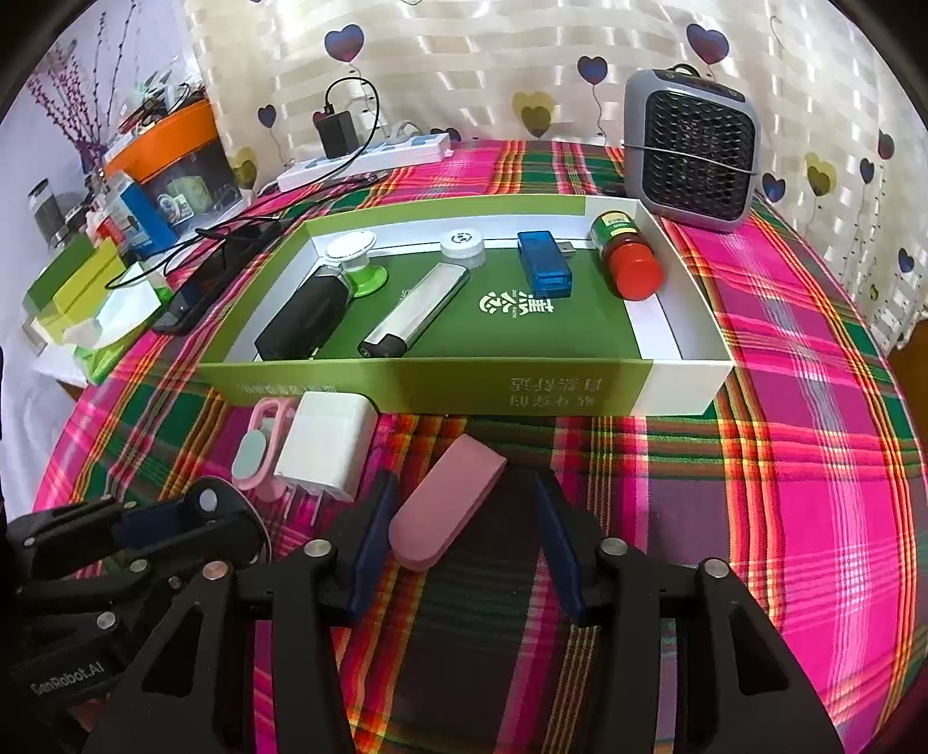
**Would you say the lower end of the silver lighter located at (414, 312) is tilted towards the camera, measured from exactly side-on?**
yep

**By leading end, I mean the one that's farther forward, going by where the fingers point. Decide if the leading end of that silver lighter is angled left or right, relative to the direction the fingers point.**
right

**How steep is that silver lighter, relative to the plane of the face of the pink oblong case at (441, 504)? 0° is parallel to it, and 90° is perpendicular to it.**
2°

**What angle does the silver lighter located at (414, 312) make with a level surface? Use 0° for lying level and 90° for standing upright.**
2°

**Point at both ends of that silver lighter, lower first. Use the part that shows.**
(370, 363) and (461, 263)

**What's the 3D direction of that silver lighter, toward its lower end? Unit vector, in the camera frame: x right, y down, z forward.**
x=-0.46, y=0.70, z=-0.54

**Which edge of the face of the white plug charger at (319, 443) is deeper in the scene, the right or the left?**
left

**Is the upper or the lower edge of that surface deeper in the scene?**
upper

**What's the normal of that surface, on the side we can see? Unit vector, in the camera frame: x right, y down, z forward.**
x=-0.11, y=-0.59, z=-0.80

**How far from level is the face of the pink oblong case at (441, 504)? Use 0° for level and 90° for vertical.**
3°

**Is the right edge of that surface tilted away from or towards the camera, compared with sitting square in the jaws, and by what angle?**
5° towards

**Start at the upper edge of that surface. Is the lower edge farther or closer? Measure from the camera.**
closer

